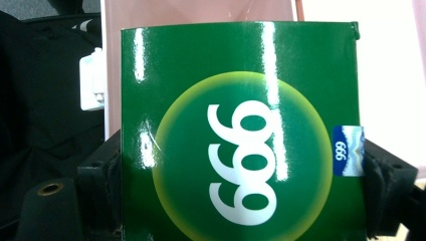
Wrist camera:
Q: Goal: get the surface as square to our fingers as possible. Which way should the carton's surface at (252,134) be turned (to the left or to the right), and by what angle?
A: Turn it 1° to the right.
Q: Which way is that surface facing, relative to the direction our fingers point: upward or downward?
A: Upward.
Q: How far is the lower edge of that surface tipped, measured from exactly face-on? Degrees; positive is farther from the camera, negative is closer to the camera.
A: 4
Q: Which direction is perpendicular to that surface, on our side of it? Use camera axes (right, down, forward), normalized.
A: [-0.01, 0.00, -1.00]
